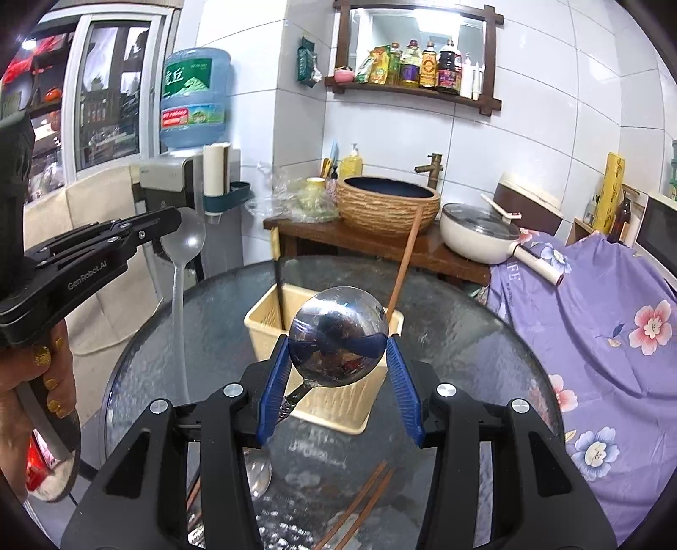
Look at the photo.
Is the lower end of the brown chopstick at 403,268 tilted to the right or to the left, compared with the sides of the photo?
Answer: to the left
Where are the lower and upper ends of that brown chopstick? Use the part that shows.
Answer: 383,329 and 421,205
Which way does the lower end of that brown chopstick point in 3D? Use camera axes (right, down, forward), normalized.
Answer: [-0.28, 0.95, 0.11]
